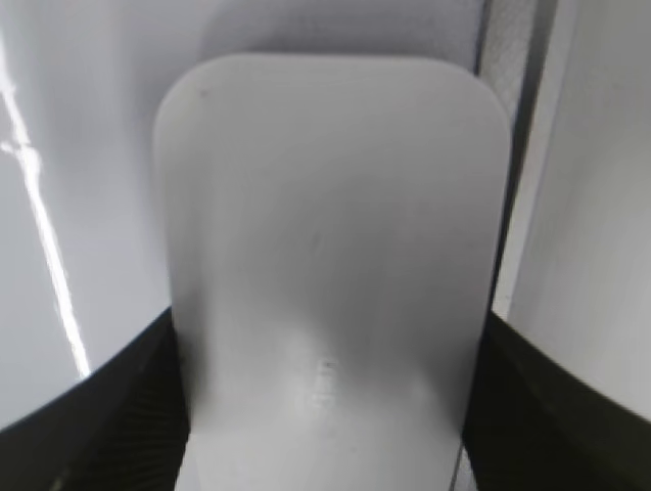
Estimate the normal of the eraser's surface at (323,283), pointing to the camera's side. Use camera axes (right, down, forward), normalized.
(-0.02, 0.35, -0.94)
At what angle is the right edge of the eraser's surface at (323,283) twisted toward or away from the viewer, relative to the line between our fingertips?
toward the viewer by 3°
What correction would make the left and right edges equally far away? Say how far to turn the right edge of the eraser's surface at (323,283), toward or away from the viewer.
turn it away from the viewer by 2°
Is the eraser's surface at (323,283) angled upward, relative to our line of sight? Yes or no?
no
